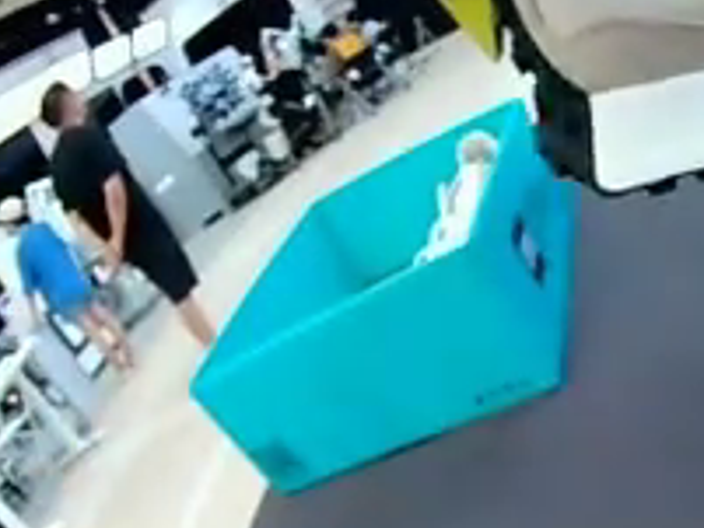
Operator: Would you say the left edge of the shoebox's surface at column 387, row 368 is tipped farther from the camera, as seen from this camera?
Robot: Yes.
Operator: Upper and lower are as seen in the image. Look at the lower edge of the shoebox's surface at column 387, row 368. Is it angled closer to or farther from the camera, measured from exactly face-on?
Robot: Farther.
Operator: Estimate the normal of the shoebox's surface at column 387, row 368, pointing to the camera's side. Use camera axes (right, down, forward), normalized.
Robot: [-0.24, 0.50, -0.83]
